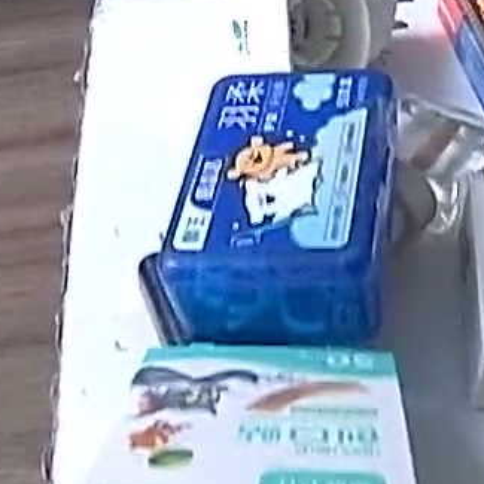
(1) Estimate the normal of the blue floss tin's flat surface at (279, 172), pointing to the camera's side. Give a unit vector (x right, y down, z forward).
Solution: x=-0.18, y=-0.71, z=-0.68
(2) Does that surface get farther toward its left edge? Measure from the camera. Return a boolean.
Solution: true
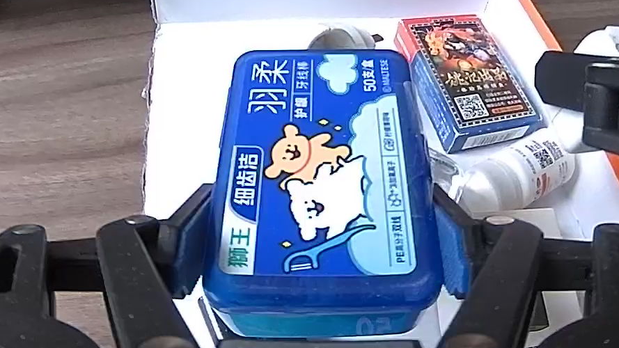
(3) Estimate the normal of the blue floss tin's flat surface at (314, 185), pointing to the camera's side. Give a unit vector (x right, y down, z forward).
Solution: x=-0.01, y=-0.55, z=-0.83
